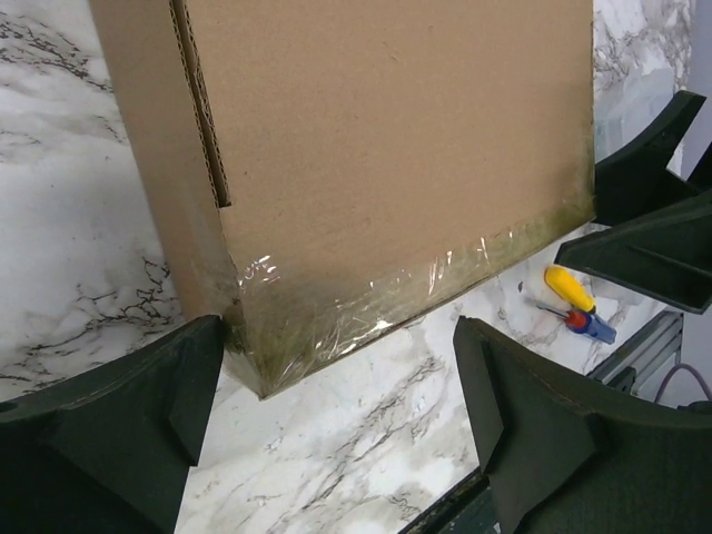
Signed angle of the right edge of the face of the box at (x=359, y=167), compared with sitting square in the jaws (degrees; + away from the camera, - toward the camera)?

41

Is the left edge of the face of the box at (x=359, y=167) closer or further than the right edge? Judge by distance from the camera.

Closer

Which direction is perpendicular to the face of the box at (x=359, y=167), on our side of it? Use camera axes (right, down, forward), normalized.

x=0.64, y=0.12, z=-0.76

